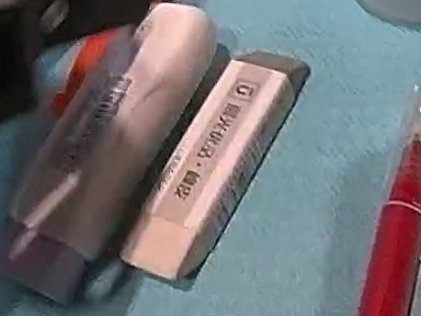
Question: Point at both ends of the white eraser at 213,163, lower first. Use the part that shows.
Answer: 151,280 and 278,47

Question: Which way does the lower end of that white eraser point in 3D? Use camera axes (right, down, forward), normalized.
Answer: x=-0.45, y=0.81, z=-0.38

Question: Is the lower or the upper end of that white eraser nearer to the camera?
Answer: lower

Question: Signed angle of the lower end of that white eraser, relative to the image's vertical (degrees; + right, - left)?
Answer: -29

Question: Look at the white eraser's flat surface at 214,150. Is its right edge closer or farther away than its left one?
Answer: closer

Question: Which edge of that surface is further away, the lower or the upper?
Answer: upper

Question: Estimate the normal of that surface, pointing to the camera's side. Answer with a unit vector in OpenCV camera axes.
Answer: x=-0.21, y=-0.51, z=-0.83

